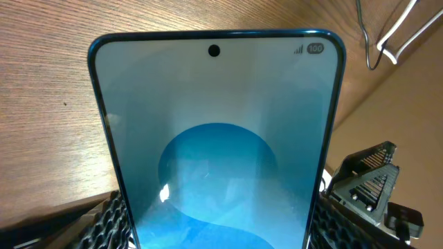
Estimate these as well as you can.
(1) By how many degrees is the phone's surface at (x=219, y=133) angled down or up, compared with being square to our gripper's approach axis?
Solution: Up by 3 degrees
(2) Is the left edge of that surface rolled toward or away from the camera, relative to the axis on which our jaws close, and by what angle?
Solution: Away from the camera by 2 degrees
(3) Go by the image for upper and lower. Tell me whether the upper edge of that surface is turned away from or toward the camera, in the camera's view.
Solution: Toward the camera
